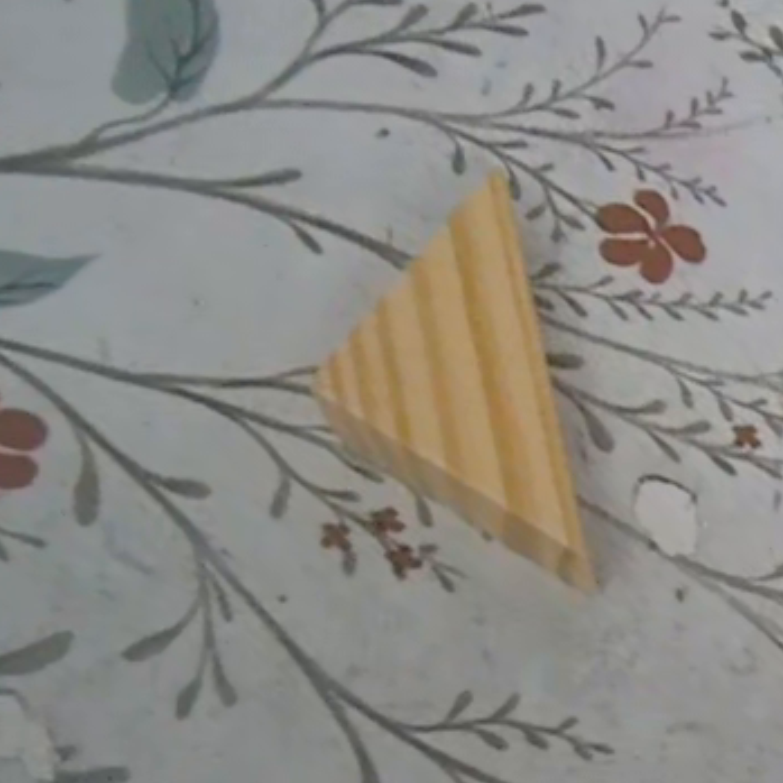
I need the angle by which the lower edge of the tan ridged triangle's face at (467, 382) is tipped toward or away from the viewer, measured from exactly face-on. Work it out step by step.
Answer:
Normal (right, down, forward): (-0.21, -0.50, -0.84)
Result: toward the viewer by 31 degrees
